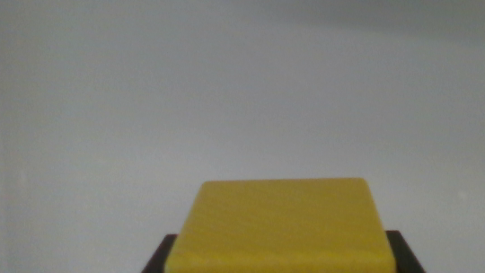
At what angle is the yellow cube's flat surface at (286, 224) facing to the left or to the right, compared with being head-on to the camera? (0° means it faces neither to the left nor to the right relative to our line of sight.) left by 1 deg
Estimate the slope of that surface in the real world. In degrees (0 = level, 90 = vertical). 86 deg
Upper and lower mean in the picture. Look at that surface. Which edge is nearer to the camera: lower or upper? lower
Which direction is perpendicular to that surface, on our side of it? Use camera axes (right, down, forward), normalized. x=-0.03, y=-0.94, z=-0.35
